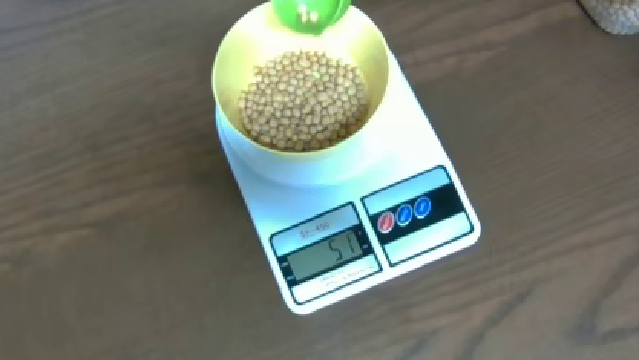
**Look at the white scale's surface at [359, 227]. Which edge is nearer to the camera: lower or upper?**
Lower

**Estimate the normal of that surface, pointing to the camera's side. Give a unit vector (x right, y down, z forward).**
x=0.02, y=-0.25, z=-0.97

